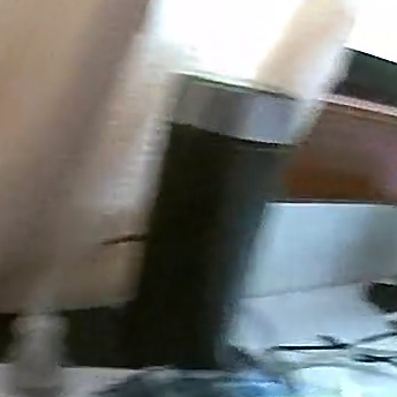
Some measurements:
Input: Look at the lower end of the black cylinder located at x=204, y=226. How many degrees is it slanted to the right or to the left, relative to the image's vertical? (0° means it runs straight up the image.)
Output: 14° left.
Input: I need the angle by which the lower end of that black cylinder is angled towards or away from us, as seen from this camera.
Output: 17° away.
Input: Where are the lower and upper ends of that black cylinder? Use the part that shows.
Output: x=171, y=372 and x=241, y=83
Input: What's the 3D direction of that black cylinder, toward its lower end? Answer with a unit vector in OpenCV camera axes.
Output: x=-0.21, y=0.95, z=0.25
